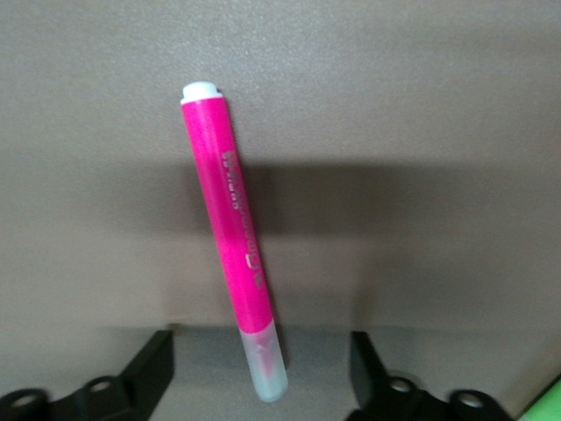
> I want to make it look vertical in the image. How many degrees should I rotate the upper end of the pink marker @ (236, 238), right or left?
turn it 13° right
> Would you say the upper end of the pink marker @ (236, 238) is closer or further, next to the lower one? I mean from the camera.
closer
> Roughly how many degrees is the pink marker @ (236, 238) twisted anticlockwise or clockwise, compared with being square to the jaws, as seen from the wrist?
9° anticlockwise
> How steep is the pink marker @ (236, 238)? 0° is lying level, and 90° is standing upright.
1°
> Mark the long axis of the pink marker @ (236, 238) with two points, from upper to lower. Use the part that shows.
(200, 81) and (273, 400)
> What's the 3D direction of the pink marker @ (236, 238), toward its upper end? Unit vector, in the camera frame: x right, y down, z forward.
(-0.17, -0.95, -0.27)
